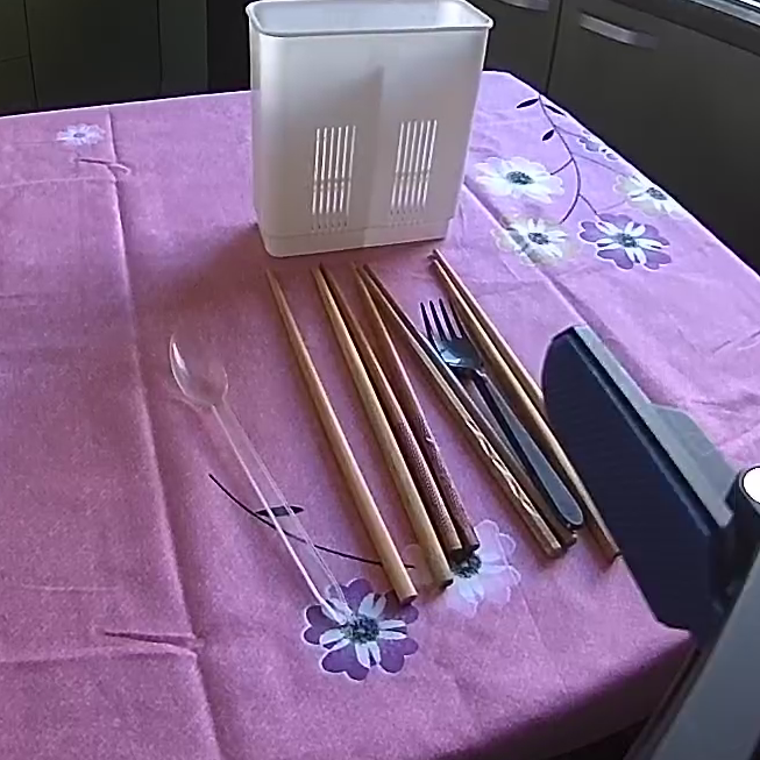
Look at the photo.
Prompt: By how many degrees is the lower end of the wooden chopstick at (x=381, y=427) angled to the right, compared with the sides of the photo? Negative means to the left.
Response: 22

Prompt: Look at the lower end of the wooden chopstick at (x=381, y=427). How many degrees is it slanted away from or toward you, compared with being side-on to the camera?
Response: Toward by 38°.

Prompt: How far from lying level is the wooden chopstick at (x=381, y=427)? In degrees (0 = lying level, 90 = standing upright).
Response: 0°.

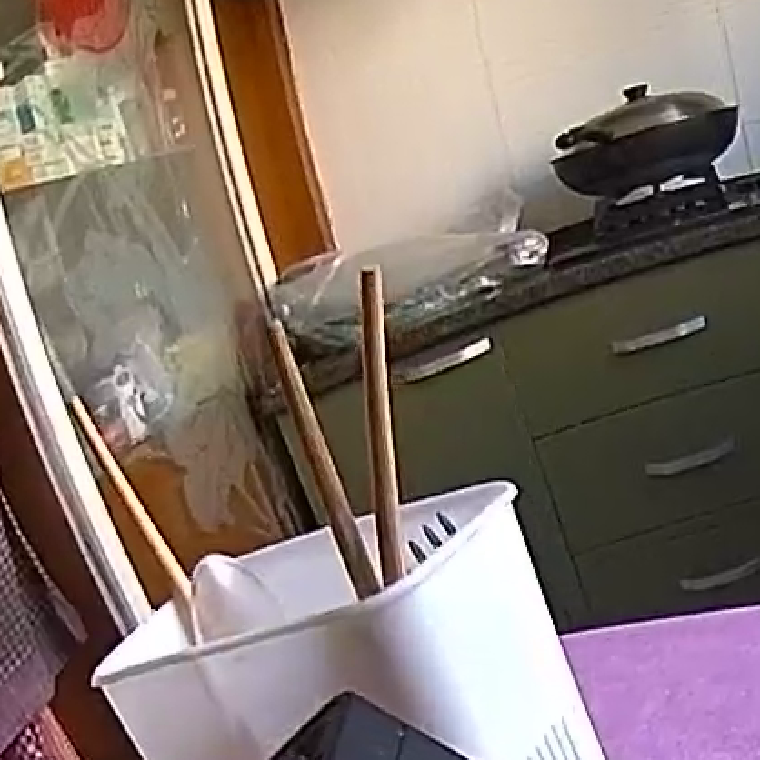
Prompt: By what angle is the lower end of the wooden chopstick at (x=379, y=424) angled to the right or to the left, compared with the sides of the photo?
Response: Right by 4°.

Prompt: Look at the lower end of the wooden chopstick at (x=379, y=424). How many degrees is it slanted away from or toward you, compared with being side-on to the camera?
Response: Away by 22°.

